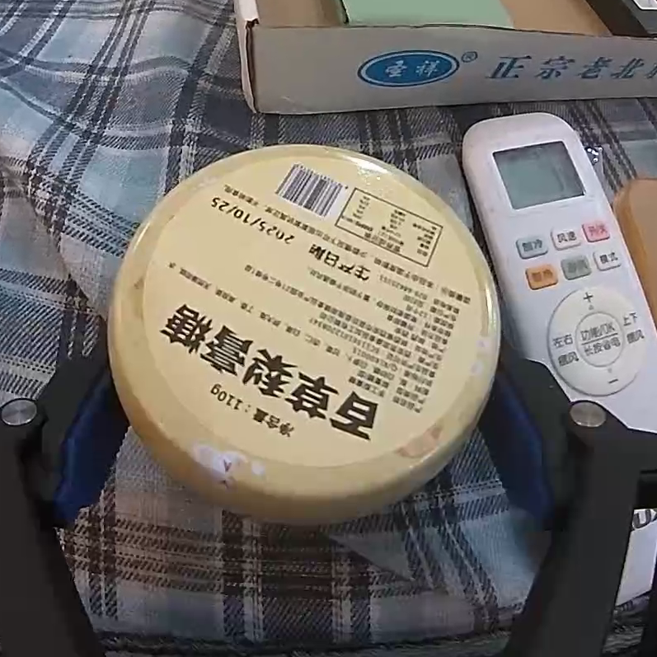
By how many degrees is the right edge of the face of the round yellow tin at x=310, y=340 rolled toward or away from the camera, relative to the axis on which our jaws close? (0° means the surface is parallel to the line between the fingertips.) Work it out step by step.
Normal (right, down, forward): [0.14, -0.32, -0.94]
Line between the fingertips: [1.00, 0.00, 0.06]
Result: Away by 5 deg.
